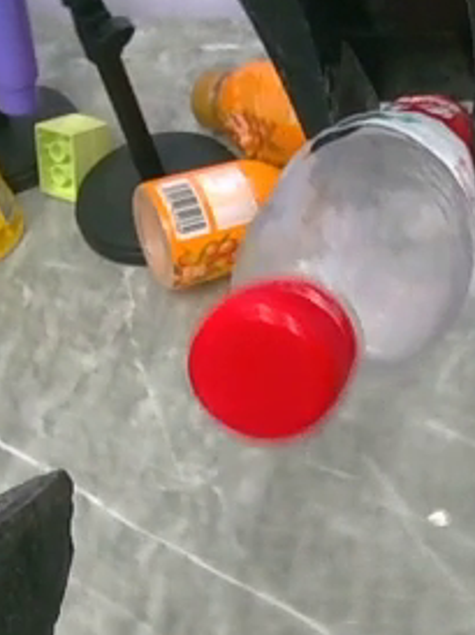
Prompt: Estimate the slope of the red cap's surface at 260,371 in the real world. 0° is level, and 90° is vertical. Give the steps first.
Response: Normal (right, down, forward): (-0.30, 0.34, -0.89)
Up: (-0.22, -0.63, -0.75)
Result: 58°

